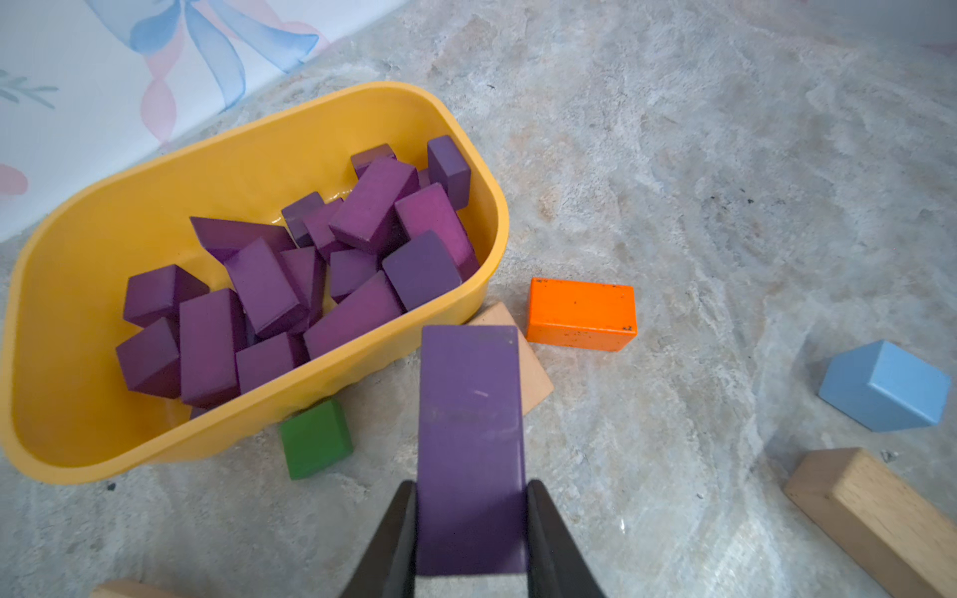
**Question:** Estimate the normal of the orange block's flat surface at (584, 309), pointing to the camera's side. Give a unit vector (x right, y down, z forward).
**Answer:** [-0.02, -0.42, -0.91]

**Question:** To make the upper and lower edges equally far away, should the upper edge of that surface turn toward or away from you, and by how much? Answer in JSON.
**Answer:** {"turn": "toward", "degrees": 24}

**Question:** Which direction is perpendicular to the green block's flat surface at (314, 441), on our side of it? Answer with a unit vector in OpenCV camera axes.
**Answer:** [-0.01, -0.40, -0.92]

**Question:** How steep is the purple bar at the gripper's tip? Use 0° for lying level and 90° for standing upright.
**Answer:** 7°

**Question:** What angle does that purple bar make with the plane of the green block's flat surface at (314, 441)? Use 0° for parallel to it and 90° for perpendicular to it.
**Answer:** 5°

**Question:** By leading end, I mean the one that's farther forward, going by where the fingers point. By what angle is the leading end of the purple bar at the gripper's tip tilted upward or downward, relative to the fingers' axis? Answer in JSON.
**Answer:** {"direction": "up", "degrees": 46}

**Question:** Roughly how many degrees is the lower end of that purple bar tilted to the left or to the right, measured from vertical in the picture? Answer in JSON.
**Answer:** {"direction": "none", "degrees": 0}

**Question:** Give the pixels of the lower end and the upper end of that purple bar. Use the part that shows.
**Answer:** (471, 575) and (469, 326)

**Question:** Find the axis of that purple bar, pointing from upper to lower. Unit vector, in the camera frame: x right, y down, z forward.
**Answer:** [0.02, 0.95, -0.31]

